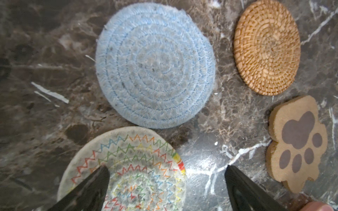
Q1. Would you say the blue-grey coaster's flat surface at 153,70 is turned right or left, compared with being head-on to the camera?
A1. right

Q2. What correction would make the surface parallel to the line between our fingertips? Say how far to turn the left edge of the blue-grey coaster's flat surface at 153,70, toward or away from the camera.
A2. turn it 14 degrees away from the camera

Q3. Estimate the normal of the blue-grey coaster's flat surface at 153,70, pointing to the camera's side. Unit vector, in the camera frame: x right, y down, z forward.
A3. x=0.26, y=0.03, z=-0.97

